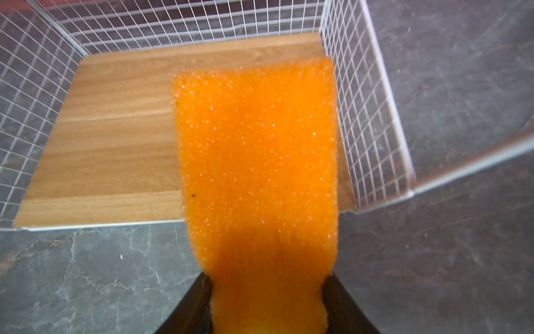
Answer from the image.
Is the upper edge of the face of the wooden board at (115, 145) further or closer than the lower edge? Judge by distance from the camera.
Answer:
further
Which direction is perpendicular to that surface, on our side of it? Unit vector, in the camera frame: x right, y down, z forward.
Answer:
x=-0.05, y=-0.34, z=-0.94
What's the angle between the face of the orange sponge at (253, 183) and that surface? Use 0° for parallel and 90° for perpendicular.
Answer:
26°
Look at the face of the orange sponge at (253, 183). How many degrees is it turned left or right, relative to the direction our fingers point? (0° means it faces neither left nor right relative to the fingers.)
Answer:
2° left
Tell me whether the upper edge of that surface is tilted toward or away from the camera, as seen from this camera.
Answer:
toward
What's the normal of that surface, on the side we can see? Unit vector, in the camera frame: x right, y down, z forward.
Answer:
x=-0.01, y=0.10, z=-0.99
